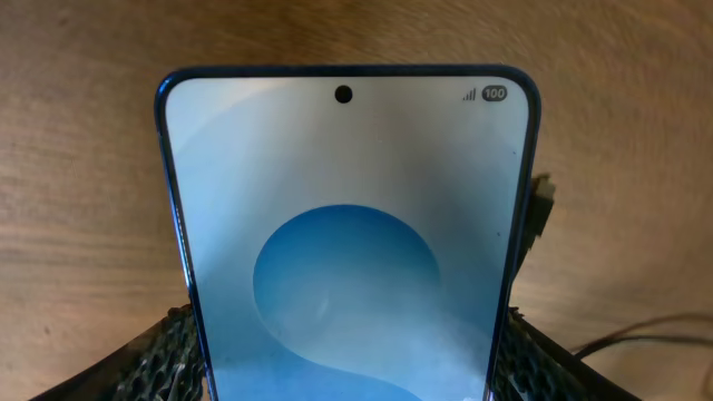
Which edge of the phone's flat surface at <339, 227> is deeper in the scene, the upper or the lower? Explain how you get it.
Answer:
Normal (right, down, forward): x=-0.01, y=0.31, z=-0.95
Result: The lower edge.
